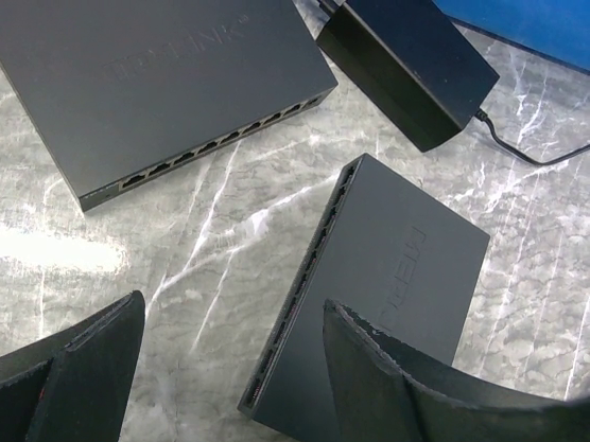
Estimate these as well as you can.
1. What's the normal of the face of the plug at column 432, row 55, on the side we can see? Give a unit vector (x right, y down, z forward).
[0.40, -0.22, -0.89]
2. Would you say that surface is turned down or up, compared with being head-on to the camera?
Up
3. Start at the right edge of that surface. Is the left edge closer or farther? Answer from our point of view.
Closer
